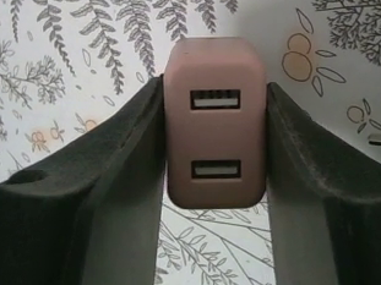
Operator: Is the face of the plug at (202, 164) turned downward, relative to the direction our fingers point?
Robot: No
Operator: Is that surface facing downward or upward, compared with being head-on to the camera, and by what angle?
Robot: 24° down
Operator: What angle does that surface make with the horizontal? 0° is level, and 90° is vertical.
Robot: 31°
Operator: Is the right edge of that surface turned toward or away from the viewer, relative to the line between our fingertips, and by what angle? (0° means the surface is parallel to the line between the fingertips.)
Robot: 1° toward
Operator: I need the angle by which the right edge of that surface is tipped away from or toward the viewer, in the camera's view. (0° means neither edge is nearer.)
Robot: 4° toward
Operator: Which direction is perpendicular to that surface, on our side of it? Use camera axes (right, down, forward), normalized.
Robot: x=-0.08, y=0.36, z=-0.93
